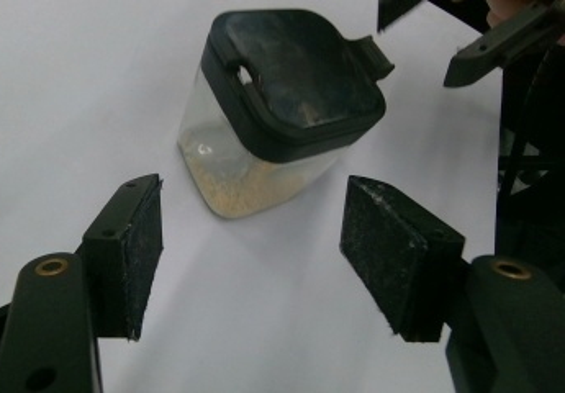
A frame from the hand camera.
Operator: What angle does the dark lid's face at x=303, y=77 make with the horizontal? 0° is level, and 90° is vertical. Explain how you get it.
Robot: Normal (right, down, forward): (0.41, -0.40, -0.82)
Up: (0.42, -0.44, -0.79)
Result: 3 degrees.
